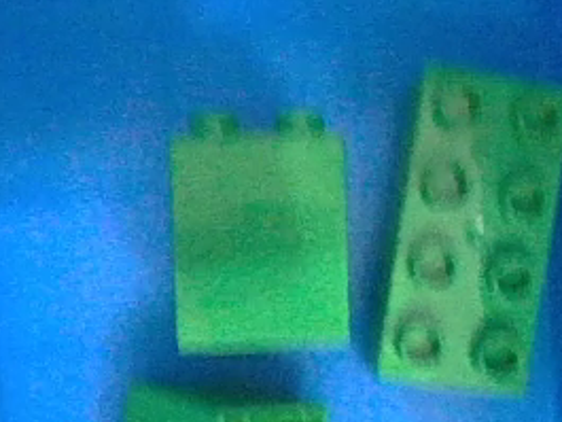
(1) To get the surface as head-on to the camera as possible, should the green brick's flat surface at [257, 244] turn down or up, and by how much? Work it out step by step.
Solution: Normal (right, down, forward): x=0.04, y=-0.08, z=-1.00
Result: Turn it 2 degrees down
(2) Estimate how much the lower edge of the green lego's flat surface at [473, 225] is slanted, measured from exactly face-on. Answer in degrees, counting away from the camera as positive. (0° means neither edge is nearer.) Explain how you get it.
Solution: Normal (right, down, forward): x=0.03, y=-0.04, z=-1.00
Result: -1
